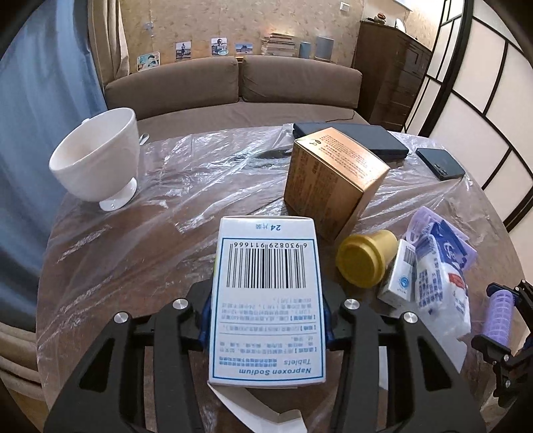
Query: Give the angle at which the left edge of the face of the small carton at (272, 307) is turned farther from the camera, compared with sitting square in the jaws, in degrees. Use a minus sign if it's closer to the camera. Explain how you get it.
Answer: Normal (right, down, forward): (-0.02, -0.54, -0.84)
Line between the fingertips: (1.00, 0.01, 0.02)
Result: 2
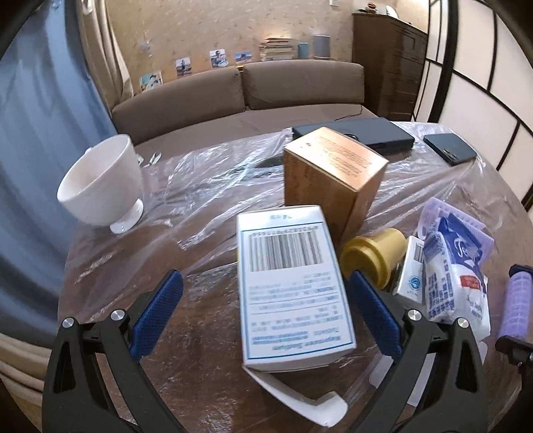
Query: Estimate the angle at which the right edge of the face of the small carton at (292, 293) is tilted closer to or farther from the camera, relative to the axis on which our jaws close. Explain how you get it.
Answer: Normal (right, down, forward): (-0.10, -0.62, -0.78)
Line between the fingertips: (1.00, 0.01, 0.02)
Result: 7 deg closer to the camera.
